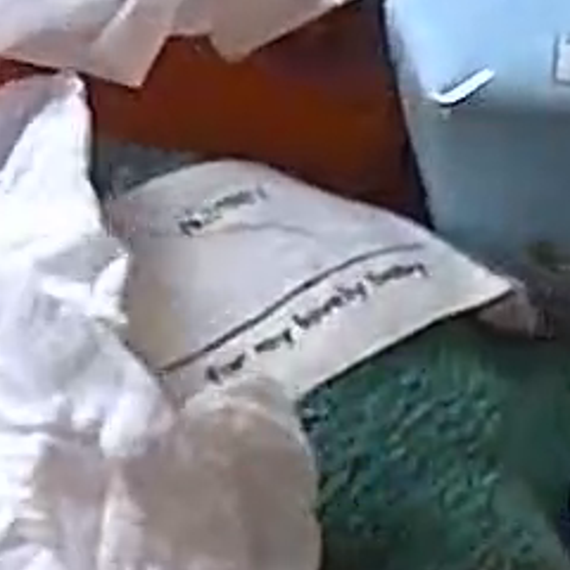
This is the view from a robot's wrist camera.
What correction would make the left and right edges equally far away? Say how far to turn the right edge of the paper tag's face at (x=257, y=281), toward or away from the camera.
Turn it toward the camera by 5 degrees
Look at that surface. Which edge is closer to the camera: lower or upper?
Lower
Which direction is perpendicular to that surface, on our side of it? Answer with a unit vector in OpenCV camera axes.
x=0.07, y=-0.70, z=-0.71
